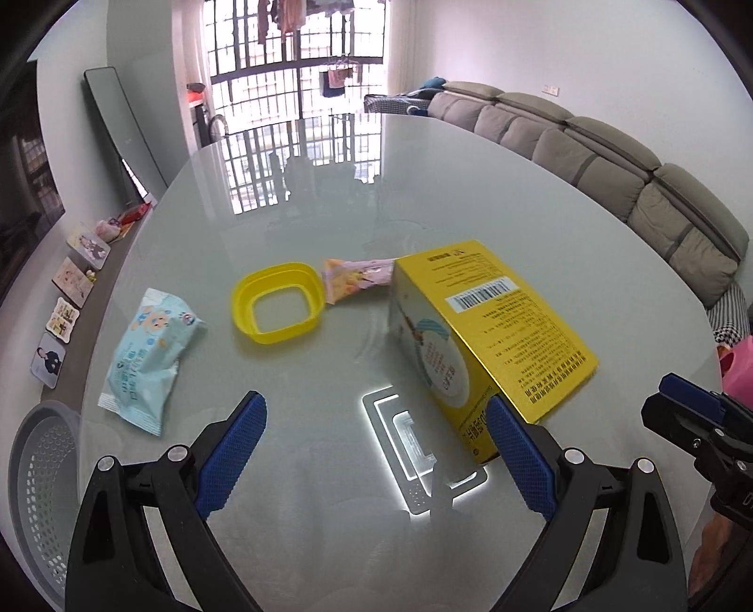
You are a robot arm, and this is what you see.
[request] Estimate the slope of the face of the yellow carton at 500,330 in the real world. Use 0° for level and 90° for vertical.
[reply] 2°.
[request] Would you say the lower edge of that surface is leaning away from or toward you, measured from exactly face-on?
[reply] Toward.
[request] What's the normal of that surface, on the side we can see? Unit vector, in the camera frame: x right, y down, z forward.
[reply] [-0.02, -0.67, -0.74]
